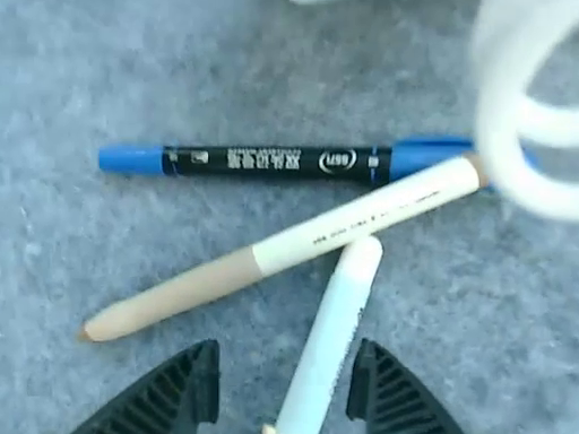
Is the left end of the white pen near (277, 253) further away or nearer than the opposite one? further away
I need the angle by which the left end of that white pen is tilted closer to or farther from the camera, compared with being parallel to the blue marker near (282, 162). 6 deg closer
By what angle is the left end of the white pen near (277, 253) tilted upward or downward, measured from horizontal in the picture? 23 deg down
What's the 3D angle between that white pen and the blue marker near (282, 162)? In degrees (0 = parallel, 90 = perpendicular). 26 deg
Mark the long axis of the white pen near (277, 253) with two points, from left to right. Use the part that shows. (79, 337) and (481, 167)
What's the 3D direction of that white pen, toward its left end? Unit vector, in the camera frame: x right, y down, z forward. x=-0.91, y=0.40, z=0.10
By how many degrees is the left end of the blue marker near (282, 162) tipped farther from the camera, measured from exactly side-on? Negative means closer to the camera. 17
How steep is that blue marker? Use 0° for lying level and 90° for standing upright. 2 deg
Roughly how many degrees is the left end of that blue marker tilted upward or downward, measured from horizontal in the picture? 0 deg
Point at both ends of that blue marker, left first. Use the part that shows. (98, 161) and (472, 162)
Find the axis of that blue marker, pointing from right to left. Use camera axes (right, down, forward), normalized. x=-0.97, y=-0.04, z=0.24
